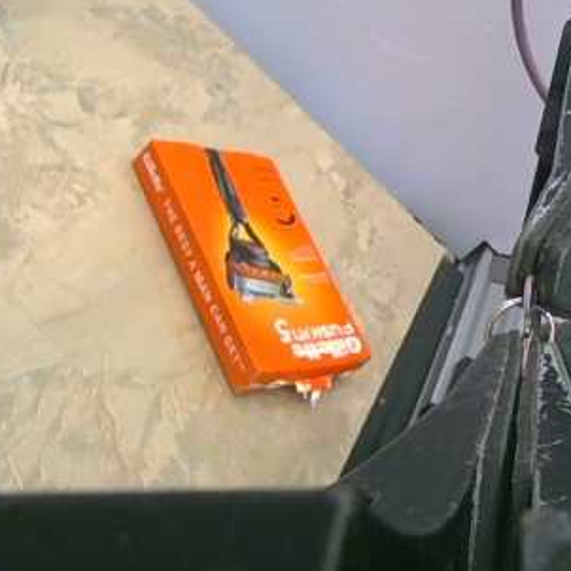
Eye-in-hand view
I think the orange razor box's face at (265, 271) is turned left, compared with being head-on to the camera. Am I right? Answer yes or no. No
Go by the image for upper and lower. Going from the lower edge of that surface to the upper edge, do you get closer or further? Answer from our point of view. Further
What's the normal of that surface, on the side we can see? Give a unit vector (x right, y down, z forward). x=0.57, y=-0.55, z=-0.61
